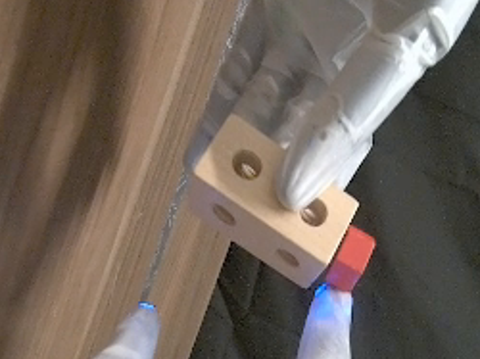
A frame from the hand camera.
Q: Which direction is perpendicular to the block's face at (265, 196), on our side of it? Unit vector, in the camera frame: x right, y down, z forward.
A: (0.11, -0.49, -0.87)
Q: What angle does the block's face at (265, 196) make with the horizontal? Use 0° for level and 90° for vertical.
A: 81 degrees
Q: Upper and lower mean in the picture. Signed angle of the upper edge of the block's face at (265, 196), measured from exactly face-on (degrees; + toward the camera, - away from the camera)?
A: -28
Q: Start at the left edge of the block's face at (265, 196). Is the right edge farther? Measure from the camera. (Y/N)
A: Y
